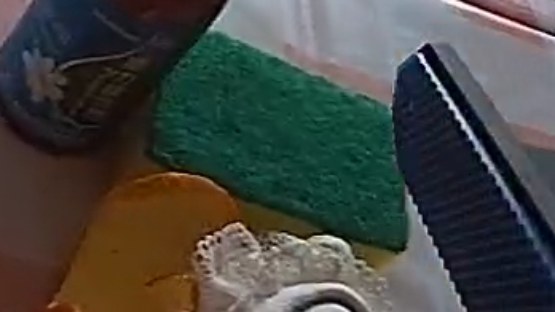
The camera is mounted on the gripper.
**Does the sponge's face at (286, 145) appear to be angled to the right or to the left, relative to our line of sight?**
right

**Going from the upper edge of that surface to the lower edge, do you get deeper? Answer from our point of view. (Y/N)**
N

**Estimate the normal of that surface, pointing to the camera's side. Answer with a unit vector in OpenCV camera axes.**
[0.51, -0.52, -0.68]

